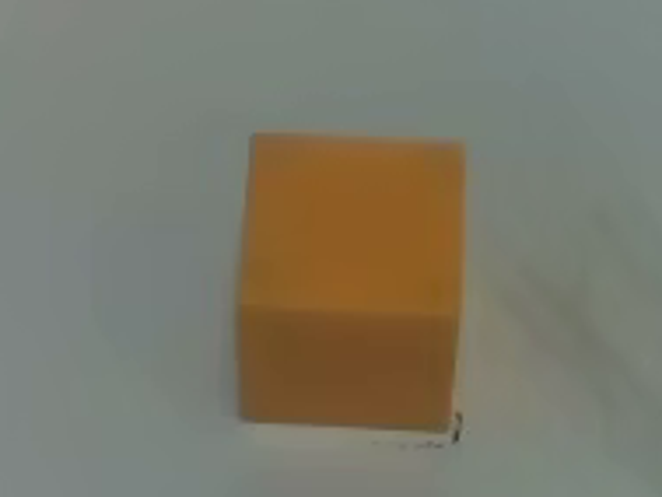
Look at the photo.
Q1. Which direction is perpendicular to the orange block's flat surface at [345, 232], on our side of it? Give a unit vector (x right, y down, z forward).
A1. [-0.01, -0.53, -0.85]

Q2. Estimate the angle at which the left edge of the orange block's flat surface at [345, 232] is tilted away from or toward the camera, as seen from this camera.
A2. 0 degrees

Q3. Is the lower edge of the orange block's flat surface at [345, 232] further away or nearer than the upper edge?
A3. Nearer

